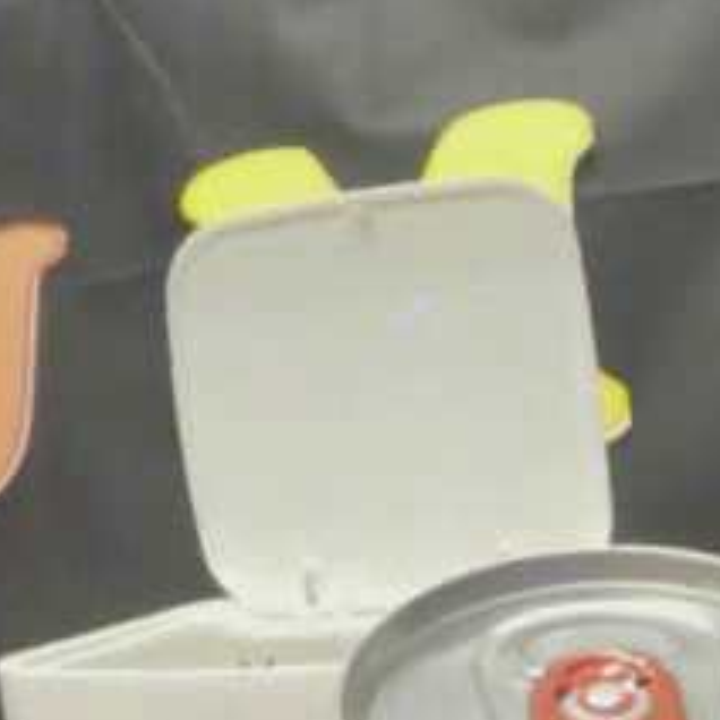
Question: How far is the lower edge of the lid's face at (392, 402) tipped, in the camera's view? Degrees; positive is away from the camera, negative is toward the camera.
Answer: 0

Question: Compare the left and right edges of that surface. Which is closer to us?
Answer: right

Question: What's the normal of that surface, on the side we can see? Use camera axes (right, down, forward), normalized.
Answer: (-0.29, -0.04, -0.96)

